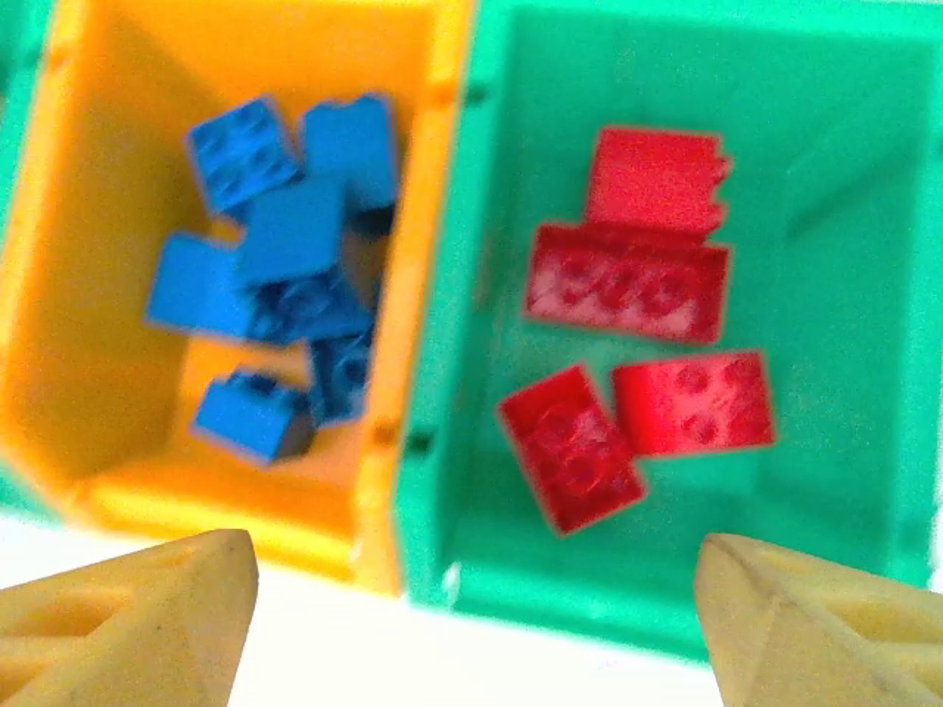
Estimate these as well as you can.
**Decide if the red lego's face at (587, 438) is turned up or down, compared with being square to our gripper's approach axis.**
up

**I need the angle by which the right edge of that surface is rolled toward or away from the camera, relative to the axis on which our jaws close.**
toward by 5°

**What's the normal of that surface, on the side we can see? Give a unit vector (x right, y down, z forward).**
[-0.09, -0.16, -0.98]

